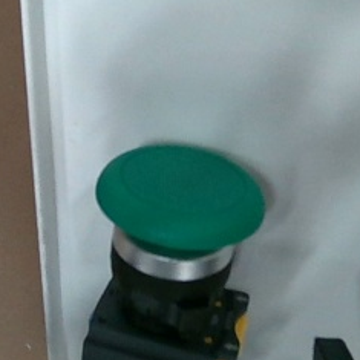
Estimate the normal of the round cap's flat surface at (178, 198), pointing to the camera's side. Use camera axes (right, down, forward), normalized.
[0.12, -0.66, -0.74]
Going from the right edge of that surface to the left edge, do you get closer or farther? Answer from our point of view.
Closer.
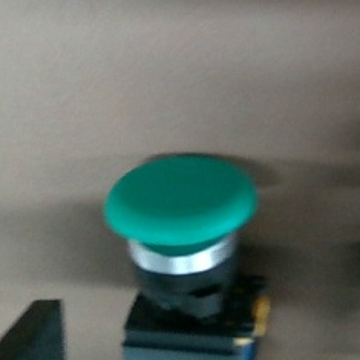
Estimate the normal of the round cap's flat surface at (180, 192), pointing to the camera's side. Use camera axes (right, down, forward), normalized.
[-0.07, -0.82, -0.56]
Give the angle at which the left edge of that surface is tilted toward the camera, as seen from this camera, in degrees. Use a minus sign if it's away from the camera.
-7
